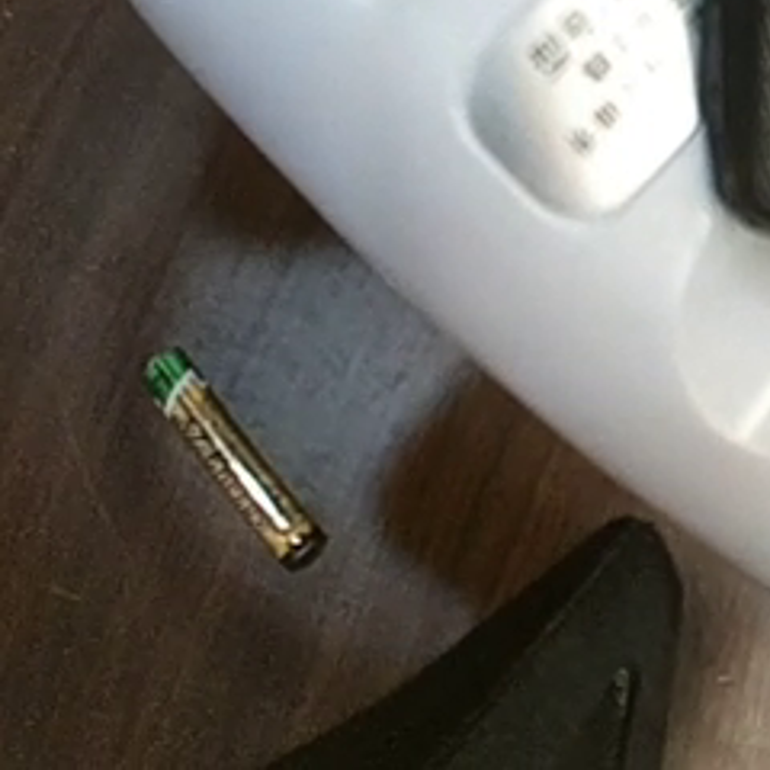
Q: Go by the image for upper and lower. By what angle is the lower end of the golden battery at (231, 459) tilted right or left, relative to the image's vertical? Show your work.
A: Ends: lower (314, 558); upper (154, 356)
Result: 39° right
